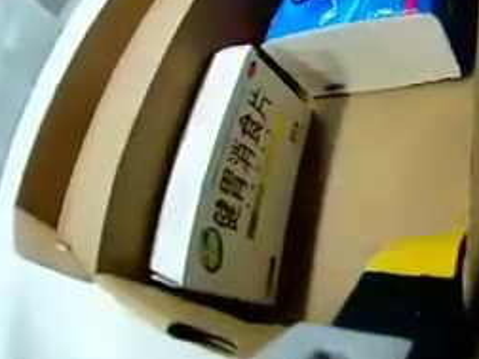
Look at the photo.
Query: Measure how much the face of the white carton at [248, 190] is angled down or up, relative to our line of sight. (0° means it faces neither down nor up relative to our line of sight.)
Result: 6 degrees down
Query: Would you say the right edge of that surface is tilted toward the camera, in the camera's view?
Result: no
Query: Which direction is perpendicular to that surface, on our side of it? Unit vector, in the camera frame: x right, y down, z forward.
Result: (0.69, 0.07, -0.72)
